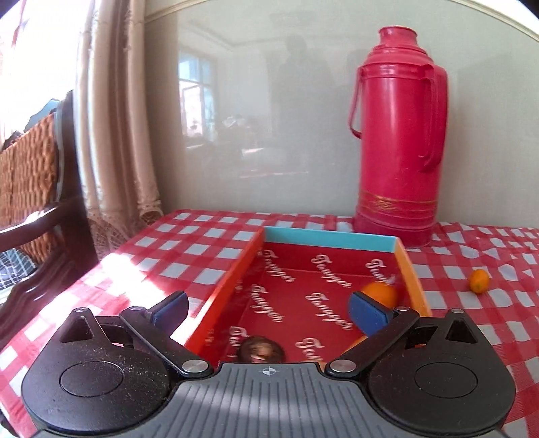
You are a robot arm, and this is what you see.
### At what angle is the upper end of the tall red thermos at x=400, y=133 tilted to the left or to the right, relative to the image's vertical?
Right by 2 degrees.

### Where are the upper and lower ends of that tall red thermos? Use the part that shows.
x=396, y=25 and x=388, y=242

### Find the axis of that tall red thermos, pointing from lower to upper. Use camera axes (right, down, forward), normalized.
[-0.04, -0.92, -0.38]

